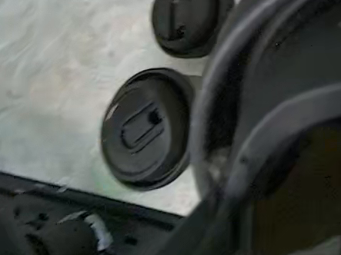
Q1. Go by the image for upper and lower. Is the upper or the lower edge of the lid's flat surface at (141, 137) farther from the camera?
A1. Lower.

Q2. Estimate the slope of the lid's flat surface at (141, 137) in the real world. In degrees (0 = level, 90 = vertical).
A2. 4 degrees.

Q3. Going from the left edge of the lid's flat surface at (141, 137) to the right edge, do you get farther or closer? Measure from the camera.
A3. Closer.

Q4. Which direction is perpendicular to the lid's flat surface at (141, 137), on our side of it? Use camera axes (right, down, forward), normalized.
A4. (-0.64, 0.11, -0.76)

